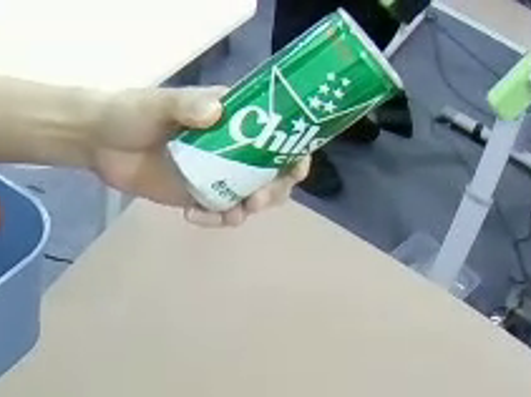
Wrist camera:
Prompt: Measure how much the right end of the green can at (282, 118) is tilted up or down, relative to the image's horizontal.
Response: up by 38°

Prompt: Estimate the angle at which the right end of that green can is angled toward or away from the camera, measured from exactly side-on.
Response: toward by 24°

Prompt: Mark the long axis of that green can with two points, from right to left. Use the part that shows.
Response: (375, 46) and (189, 192)

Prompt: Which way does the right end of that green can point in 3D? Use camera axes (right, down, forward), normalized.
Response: [0.71, -0.53, -0.46]

